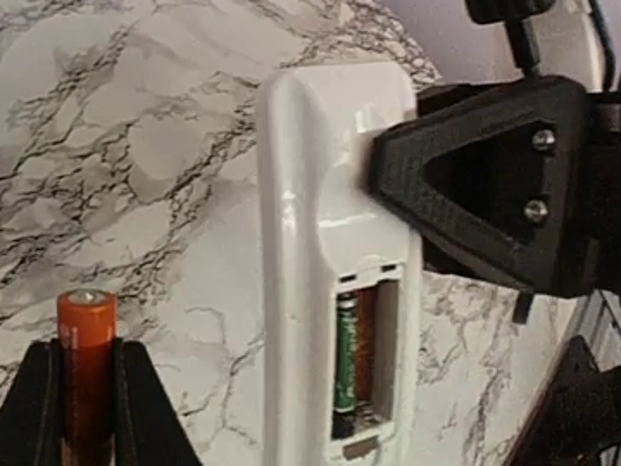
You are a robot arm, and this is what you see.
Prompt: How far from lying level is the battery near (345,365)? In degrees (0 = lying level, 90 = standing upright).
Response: 28°.

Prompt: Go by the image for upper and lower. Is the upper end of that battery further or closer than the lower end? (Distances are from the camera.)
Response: Closer.

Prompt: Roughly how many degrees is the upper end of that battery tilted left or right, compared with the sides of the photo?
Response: 2° right.

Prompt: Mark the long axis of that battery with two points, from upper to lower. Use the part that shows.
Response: (346,292) and (342,437)

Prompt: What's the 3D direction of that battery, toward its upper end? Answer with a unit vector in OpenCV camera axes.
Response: x=-0.06, y=-0.98, z=-0.17

